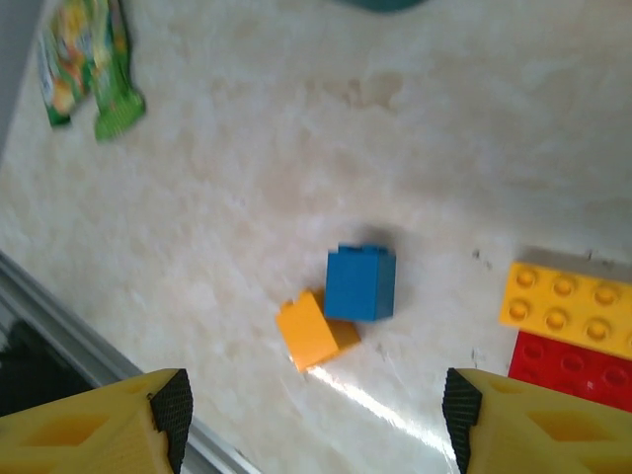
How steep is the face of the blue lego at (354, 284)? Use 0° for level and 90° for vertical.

0°

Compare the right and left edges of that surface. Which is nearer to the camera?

the right edge

